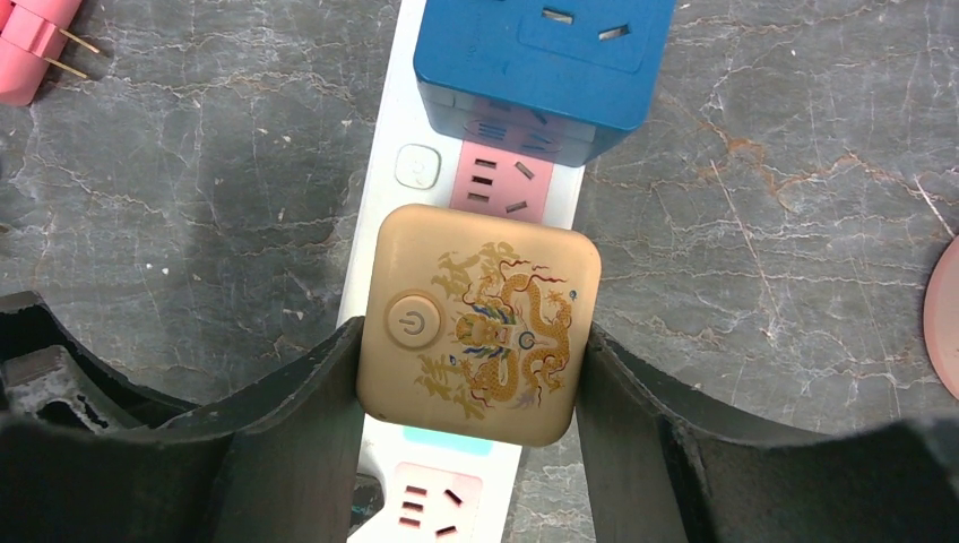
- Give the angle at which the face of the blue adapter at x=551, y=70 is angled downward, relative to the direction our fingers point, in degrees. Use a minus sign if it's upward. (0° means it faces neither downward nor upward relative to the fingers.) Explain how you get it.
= Normal (right, down, forward): [-0.02, 0.13, -0.99]
Fingers: [0.00, -0.77, 0.63]
Result: -43
